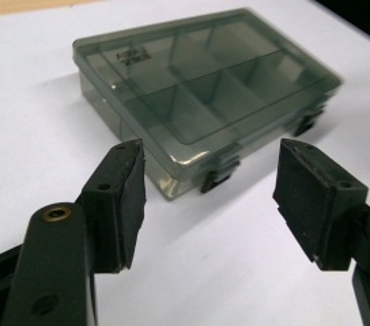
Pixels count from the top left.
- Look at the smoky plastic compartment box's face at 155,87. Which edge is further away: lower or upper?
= Upper
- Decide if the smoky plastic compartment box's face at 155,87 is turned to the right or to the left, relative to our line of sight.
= Right
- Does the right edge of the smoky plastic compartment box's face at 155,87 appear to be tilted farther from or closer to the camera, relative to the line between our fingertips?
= Farther
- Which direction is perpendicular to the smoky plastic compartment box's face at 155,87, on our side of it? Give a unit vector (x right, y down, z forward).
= x=0.24, y=-0.62, z=-0.75
